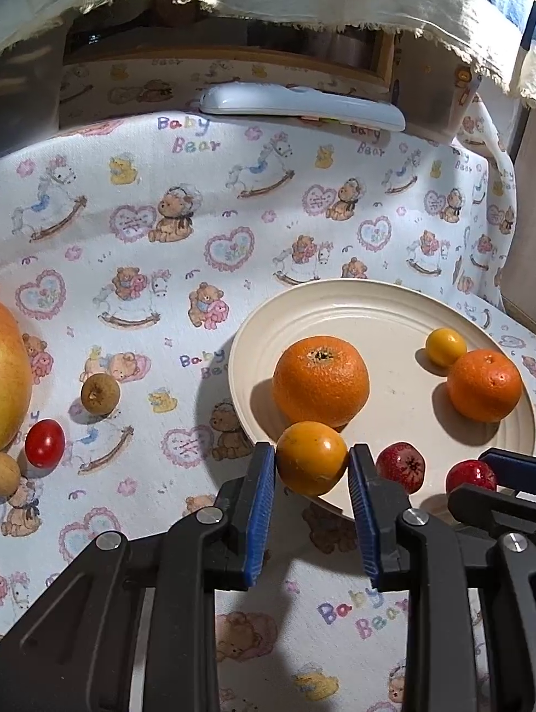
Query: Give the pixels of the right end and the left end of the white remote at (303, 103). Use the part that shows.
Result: (406, 123) and (199, 99)
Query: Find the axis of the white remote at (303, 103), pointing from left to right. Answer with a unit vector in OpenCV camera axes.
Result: (0.94, -0.19, 0.27)
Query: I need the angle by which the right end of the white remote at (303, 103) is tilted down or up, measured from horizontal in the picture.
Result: Down by 7 degrees.
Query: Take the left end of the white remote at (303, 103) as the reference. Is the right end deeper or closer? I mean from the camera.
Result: Deeper.
